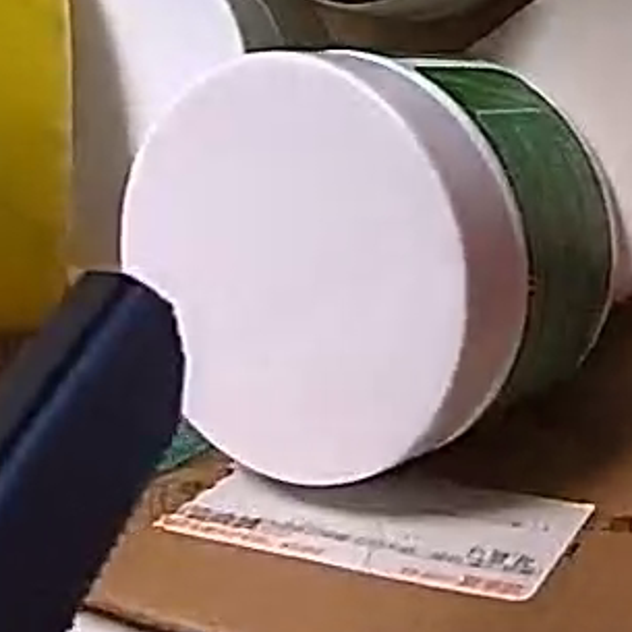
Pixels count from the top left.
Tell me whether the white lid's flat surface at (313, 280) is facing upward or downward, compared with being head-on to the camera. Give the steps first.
Normal (right, down, forward): [-0.57, 0.16, -0.81]
Result: Downward
